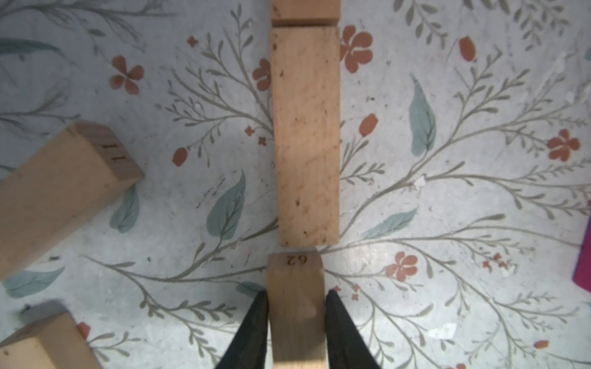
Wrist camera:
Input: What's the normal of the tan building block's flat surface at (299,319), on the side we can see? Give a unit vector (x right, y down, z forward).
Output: [0.01, 0.11, -0.99]
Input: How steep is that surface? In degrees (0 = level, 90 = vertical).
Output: 5°
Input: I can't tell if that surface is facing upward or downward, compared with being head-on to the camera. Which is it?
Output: Downward
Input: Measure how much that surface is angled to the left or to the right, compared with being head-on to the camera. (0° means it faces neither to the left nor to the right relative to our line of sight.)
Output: 2° to the right
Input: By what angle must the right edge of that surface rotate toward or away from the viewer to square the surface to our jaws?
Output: Turn it 1° toward the viewer
